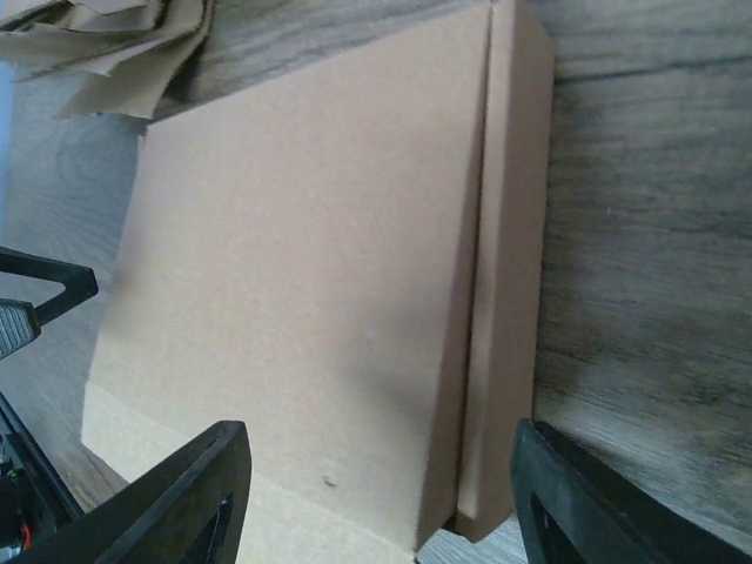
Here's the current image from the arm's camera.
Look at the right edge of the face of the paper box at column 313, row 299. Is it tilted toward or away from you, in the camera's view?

toward

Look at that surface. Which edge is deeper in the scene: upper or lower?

upper

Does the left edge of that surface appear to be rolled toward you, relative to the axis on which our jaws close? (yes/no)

no

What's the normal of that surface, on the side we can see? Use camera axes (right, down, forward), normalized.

(-0.62, -0.14, -0.77)

